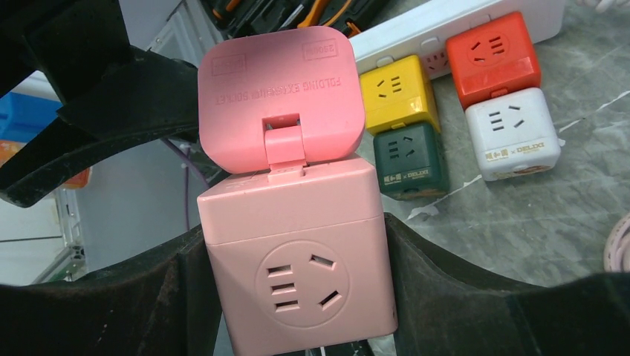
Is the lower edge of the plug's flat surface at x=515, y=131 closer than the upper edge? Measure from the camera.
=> Yes.
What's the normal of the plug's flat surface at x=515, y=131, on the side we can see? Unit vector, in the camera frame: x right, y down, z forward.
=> x=-0.51, y=-0.18, z=-0.84
